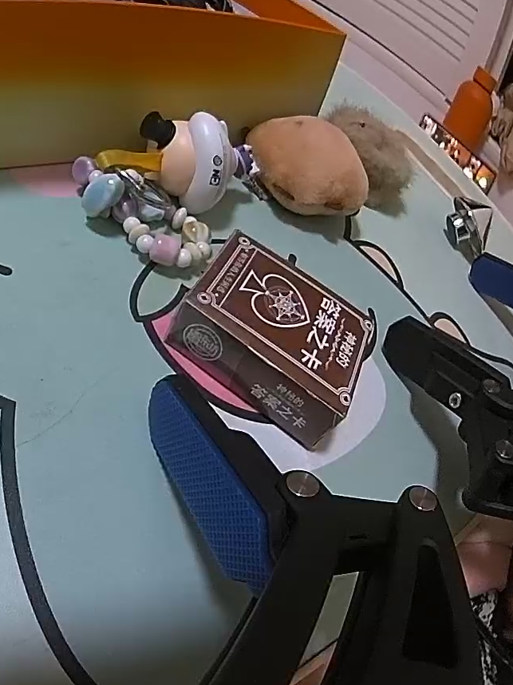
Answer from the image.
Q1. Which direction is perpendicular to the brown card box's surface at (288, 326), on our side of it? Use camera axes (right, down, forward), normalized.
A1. [0.42, -0.55, -0.73]

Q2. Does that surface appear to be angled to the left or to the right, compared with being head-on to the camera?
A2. right

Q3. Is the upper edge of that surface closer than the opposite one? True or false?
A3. false

